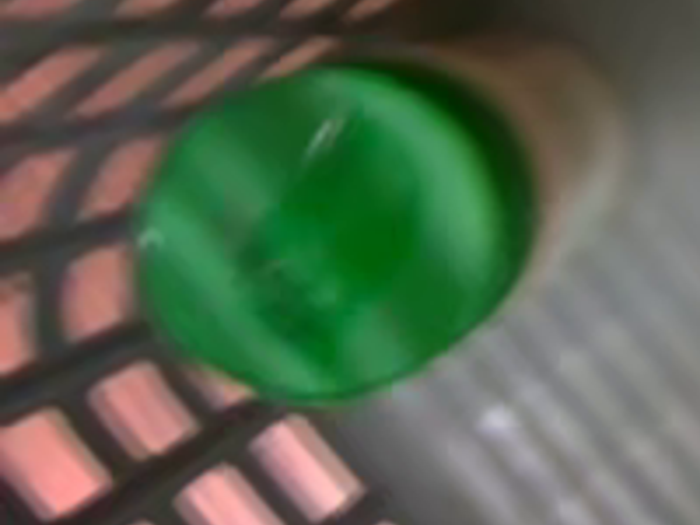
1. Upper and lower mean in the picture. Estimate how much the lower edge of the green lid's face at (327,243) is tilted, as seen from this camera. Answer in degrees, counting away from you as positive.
15
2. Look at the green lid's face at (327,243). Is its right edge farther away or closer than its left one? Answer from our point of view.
Closer
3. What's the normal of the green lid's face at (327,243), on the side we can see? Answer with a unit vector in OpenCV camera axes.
x=-0.39, y=0.25, z=-0.88
